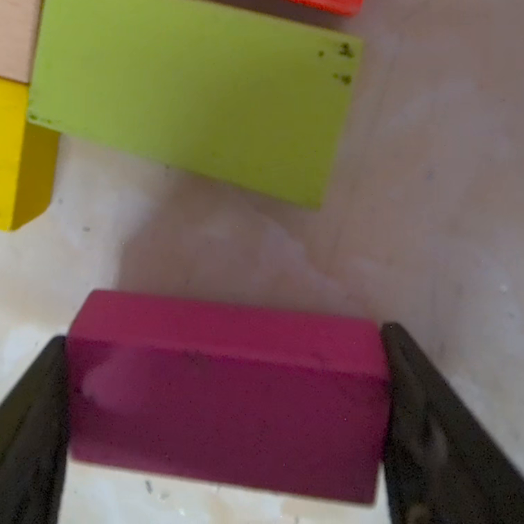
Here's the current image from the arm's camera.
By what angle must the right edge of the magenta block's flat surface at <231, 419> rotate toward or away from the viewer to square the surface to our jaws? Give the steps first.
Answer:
Normal (right, down, forward): x=0.00, y=0.45, z=-0.90
Line between the fingertips: x=0.99, y=-0.01, z=0.11
Result: turn it away from the viewer by 6 deg
